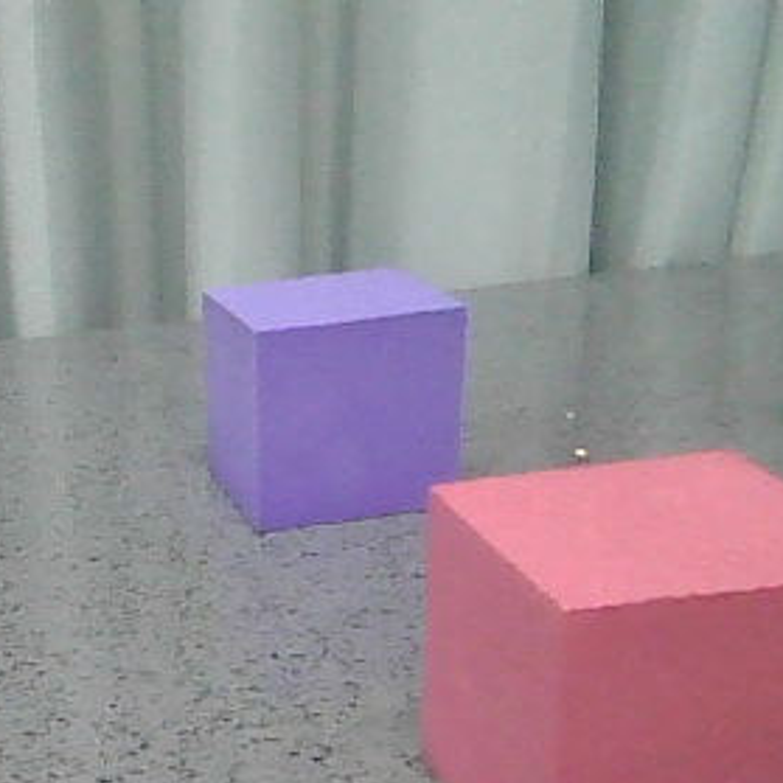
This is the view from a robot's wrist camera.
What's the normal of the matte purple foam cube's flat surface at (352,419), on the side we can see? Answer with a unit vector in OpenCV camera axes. x=0.34, y=0.28, z=-0.90
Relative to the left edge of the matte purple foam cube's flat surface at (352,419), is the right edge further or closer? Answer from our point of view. further
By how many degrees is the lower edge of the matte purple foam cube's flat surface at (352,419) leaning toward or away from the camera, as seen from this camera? 18 deg away from the camera
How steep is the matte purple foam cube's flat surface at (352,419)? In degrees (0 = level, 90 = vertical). 89 deg
